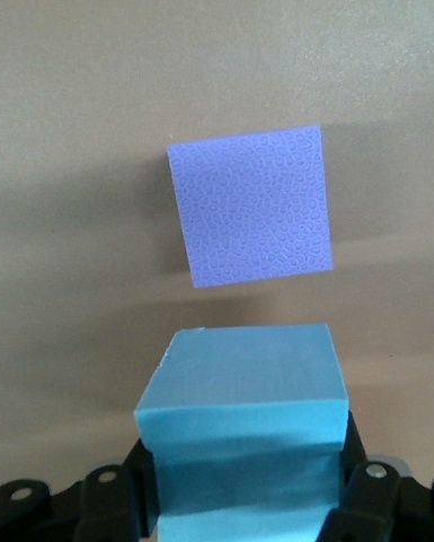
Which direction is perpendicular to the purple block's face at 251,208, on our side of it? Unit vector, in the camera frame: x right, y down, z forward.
(-0.09, 0.30, -0.95)
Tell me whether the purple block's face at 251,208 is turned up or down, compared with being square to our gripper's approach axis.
Down
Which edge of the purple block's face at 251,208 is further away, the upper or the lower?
The lower edge
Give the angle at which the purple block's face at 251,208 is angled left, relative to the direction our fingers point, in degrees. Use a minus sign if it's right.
-2
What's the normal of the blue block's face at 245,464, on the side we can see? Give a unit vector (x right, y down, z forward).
(-0.11, 0.26, -0.96)
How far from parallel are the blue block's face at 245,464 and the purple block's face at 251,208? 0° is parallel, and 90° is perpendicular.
2 deg
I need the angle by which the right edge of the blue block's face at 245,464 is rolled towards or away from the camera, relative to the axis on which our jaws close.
Away from the camera by 1 deg
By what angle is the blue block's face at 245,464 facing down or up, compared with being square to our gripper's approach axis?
Down by 9 deg
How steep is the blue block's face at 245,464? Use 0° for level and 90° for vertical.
4 deg
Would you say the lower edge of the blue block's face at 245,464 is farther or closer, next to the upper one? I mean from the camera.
Farther
